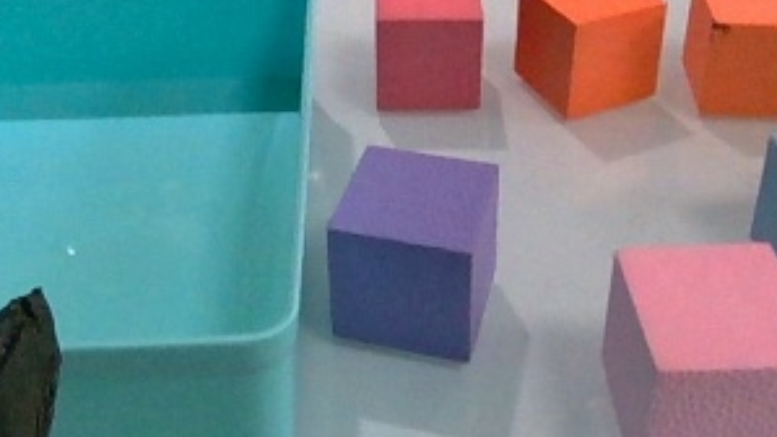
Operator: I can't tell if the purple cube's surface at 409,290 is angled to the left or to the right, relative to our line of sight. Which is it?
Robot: Left
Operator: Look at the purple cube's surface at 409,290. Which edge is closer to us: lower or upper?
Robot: Upper
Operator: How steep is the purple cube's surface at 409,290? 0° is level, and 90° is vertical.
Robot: 89 degrees
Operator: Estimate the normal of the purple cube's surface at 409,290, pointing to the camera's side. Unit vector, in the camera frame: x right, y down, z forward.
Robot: [-0.25, 0.63, -0.73]
